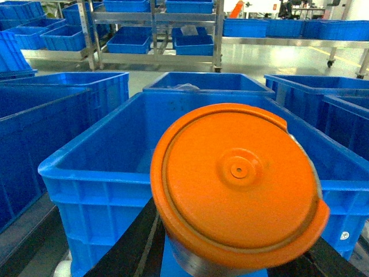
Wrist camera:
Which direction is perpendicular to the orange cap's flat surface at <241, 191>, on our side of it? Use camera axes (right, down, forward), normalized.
[0.00, -0.28, -0.96]
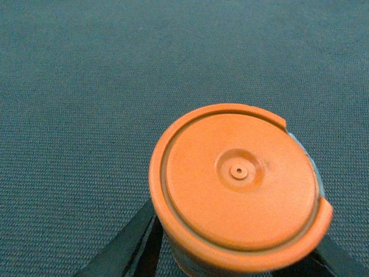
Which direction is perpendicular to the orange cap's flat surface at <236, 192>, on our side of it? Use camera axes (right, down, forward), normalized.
[0.01, -0.46, -0.89]
